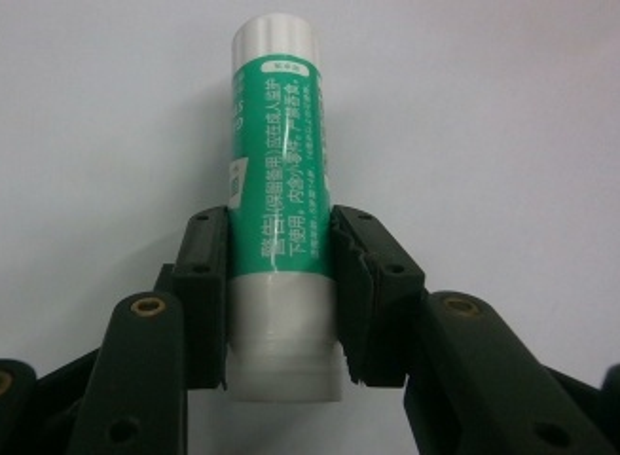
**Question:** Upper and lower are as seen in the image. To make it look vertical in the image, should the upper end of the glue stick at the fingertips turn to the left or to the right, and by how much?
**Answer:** Turn it to the right by 1°.

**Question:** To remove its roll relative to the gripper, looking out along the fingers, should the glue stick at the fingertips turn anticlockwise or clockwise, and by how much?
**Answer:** 0°.

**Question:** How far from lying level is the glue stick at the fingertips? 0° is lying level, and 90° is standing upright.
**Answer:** 3°.

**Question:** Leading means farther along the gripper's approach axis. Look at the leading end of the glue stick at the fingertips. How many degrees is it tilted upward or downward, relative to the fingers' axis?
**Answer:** Upward by 56°.

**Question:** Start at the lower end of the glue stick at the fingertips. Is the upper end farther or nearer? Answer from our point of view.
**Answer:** Farther.

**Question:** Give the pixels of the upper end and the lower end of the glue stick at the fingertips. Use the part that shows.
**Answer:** column 273, row 14 and column 283, row 401

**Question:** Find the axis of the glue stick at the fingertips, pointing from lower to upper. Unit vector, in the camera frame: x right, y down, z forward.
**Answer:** (-0.04, -0.96, 0.27)

